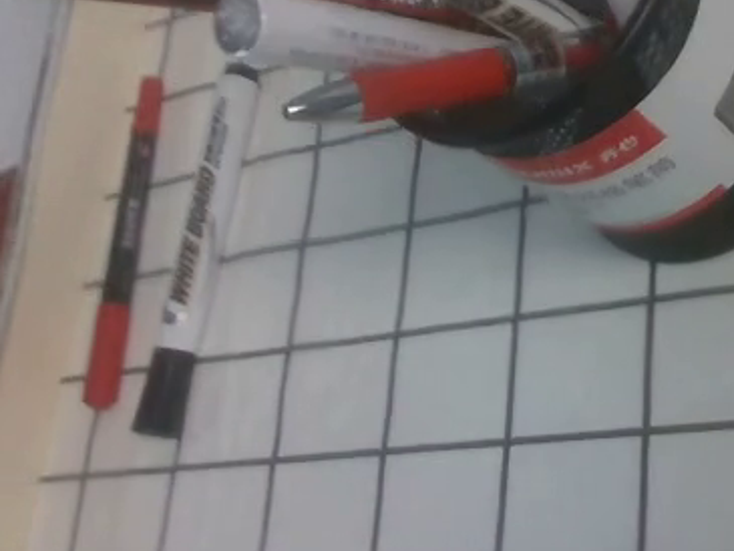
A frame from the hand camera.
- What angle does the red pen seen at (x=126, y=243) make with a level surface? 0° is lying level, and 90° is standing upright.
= 2°
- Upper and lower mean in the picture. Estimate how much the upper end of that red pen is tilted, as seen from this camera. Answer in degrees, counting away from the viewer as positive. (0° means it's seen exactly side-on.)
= 23
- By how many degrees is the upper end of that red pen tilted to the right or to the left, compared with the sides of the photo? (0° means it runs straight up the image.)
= right by 9°
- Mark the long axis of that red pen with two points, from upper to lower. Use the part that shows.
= (x=153, y=77) and (x=98, y=409)
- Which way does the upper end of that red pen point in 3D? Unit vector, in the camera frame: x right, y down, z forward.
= (0.08, -0.92, 0.38)
